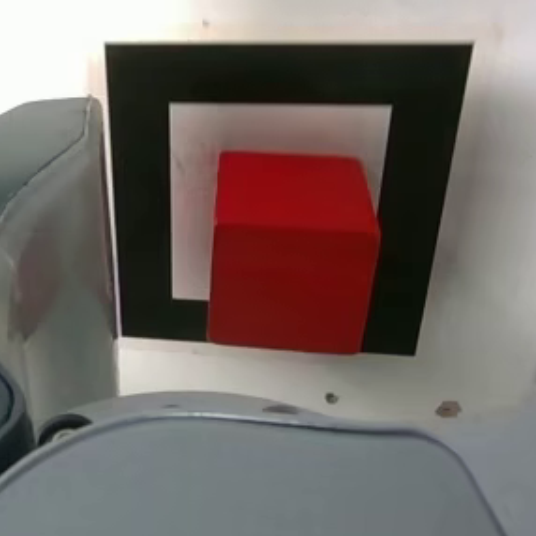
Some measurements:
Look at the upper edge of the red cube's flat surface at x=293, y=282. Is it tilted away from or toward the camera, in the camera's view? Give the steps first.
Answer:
Normal (right, down, forward): [0.02, 0.55, -0.83]
Result: toward
